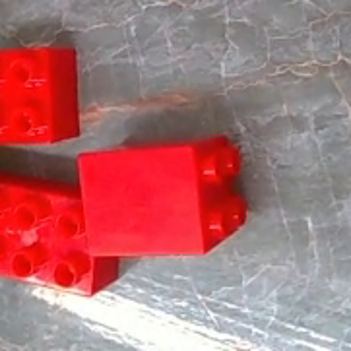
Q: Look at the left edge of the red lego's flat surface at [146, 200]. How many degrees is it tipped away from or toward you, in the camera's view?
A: away by 24 degrees
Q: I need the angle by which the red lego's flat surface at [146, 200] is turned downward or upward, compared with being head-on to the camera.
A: down by 12 degrees
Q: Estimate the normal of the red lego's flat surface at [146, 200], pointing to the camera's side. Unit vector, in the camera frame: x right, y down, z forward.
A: [-0.37, 0.15, -0.92]
